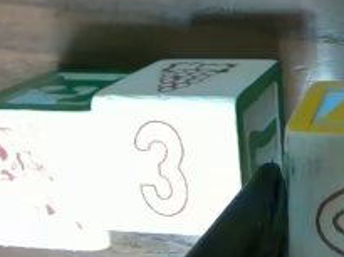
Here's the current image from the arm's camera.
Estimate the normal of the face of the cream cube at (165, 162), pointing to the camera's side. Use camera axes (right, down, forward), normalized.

[-0.46, 0.32, -0.83]

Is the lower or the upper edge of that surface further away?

The lower edge

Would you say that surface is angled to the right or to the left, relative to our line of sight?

To the left

